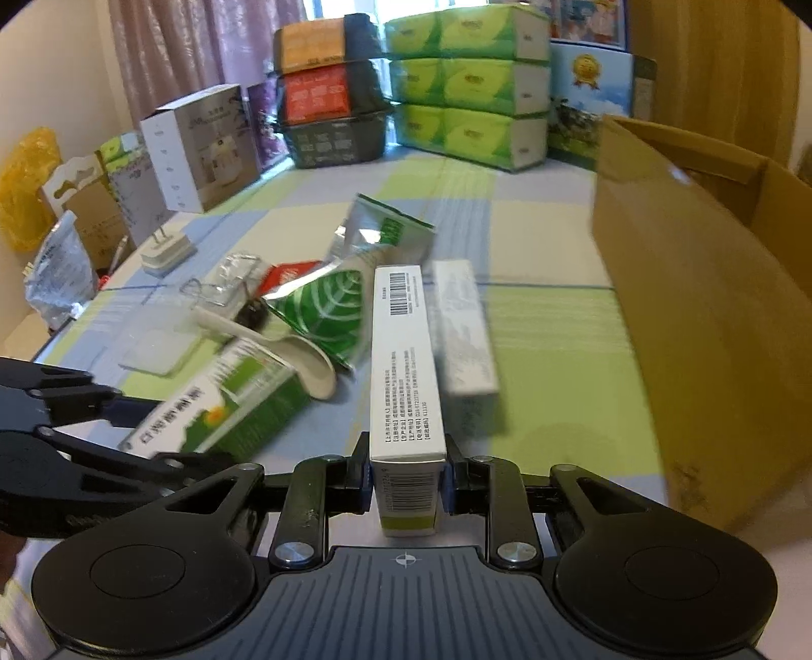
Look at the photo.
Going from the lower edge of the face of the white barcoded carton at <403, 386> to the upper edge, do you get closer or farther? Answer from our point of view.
Farther

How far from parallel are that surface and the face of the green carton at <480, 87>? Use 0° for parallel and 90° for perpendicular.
87°

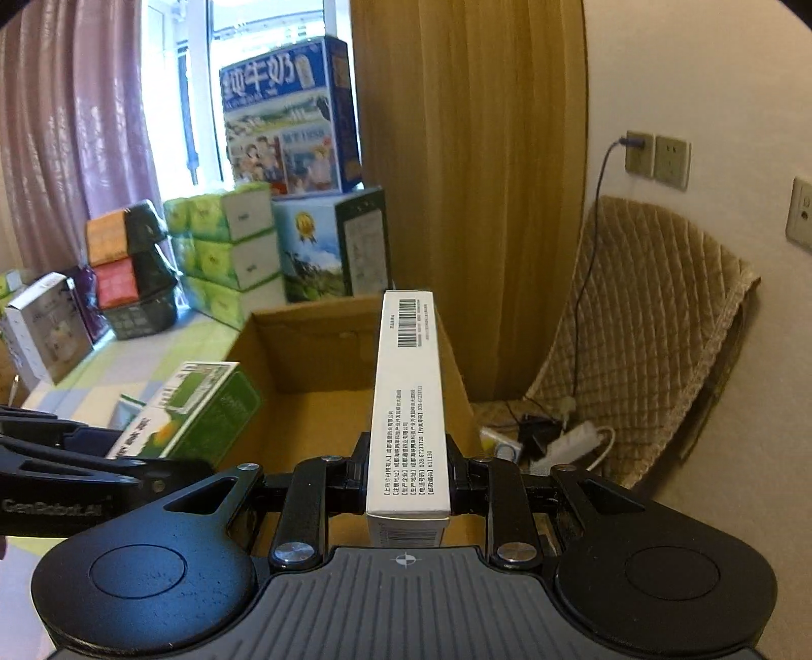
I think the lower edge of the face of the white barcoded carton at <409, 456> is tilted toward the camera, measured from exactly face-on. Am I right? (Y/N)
Y

